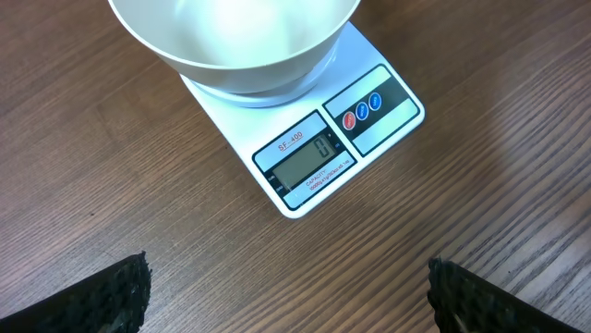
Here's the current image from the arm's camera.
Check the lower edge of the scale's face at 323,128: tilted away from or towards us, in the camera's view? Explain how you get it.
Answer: Normal (right, down, forward): x=0.07, y=-0.16, z=-0.98
Result: towards
